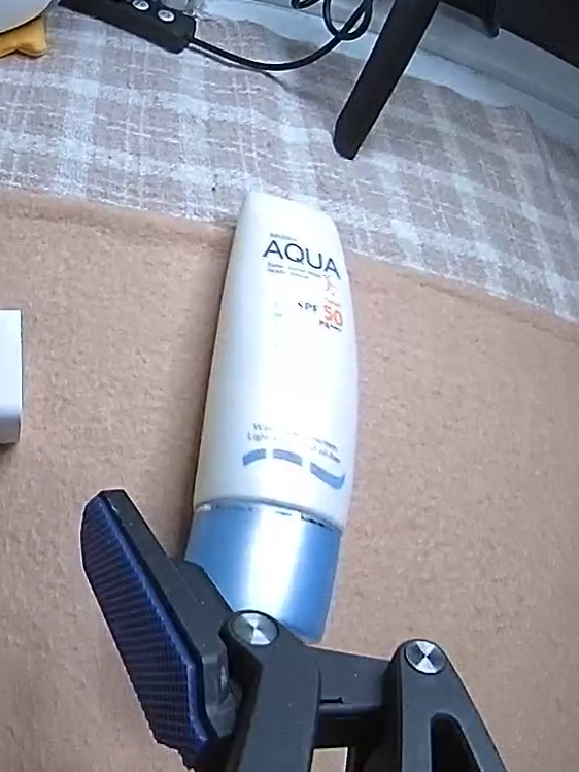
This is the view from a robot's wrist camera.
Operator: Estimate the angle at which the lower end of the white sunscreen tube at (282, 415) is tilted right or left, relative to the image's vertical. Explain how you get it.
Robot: Ends: lower (252, 638); upper (279, 190)
Result: 4 deg left
